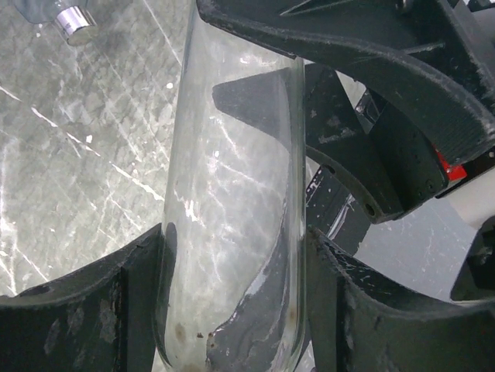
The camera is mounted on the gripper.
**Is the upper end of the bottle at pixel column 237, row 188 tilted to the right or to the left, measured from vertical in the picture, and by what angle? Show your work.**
Ends: upper column 242, row 6; lower column 233, row 371
Result: Right by 1°.

